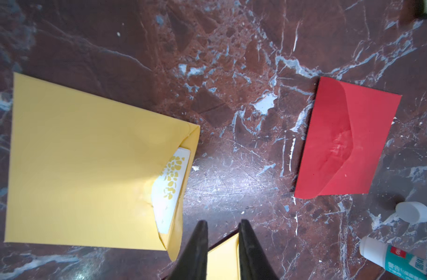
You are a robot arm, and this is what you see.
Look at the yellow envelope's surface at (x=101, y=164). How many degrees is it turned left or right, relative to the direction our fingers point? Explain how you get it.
Normal (right, down, forward): x=0.13, y=0.24, z=-0.96
Fingers: x=0.05, y=-0.45, z=0.89
Result: Right by 11 degrees

